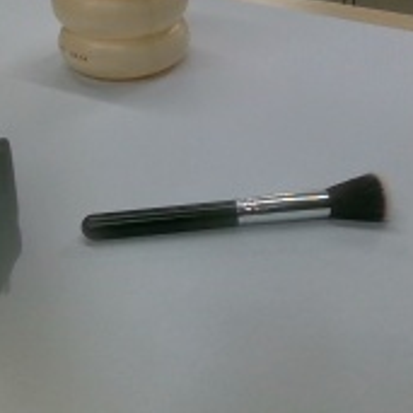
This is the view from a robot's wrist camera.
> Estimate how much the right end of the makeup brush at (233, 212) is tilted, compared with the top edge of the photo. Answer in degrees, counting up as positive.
6
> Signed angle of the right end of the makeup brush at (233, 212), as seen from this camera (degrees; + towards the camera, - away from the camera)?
-6
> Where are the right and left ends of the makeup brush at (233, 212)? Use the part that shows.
(385, 195) and (83, 228)
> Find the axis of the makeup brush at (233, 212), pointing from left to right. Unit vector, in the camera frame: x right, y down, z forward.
x=0.99, y=-0.10, z=0.06
